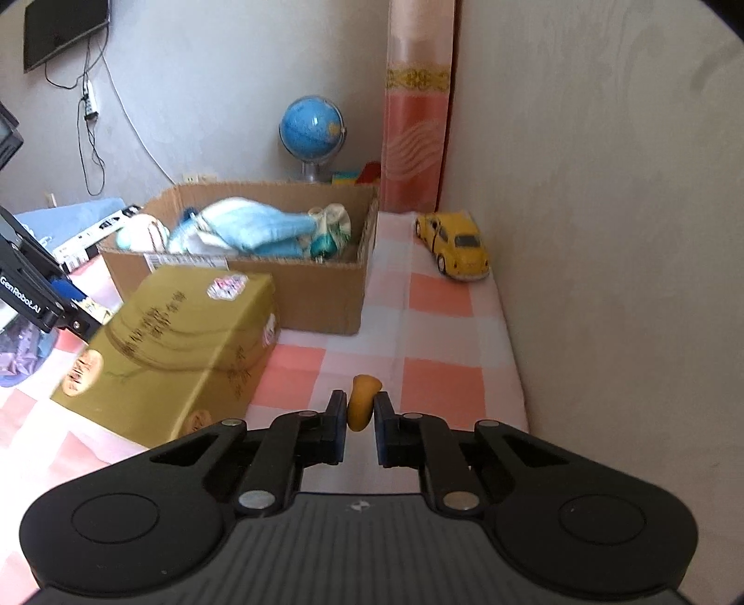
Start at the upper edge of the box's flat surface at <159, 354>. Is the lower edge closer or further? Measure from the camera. Closer
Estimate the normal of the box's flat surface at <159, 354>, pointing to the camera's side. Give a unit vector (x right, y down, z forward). [0.07, -0.77, -0.63]
